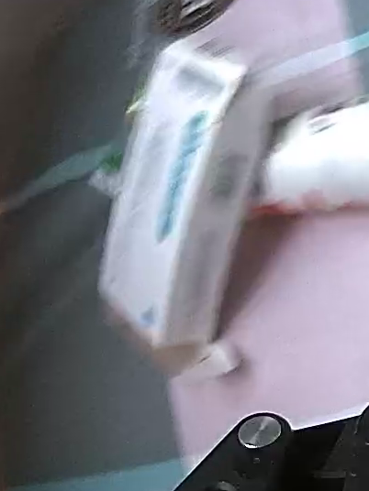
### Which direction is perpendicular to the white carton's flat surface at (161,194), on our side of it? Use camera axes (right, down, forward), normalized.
x=-0.76, y=-0.02, z=-0.65

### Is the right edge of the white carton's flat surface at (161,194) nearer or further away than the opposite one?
Nearer

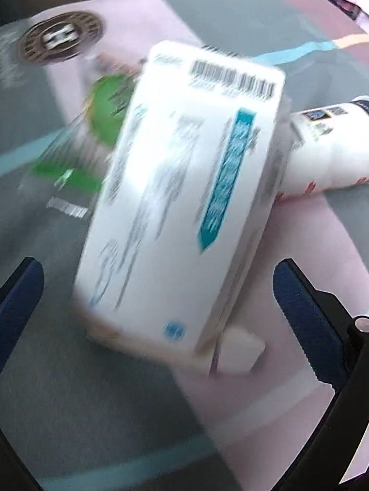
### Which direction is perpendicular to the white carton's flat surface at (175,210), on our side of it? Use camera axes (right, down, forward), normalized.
x=-0.08, y=0.16, z=-0.98

